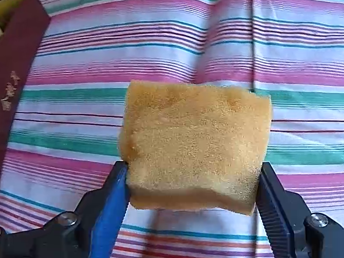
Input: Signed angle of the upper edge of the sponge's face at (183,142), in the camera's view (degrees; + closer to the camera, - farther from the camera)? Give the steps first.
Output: Normal (right, down, forward): x=-0.19, y=-0.47, z=-0.86
Result: -26
